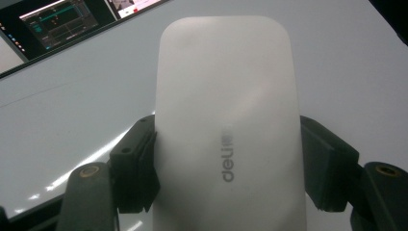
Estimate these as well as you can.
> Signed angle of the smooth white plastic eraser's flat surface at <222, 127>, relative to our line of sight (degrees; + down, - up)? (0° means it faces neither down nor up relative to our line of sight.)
-8
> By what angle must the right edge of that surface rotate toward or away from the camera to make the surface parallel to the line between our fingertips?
Turn it 2 degrees away from the camera
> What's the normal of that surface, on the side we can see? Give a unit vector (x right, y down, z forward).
[-0.04, -0.19, -0.98]
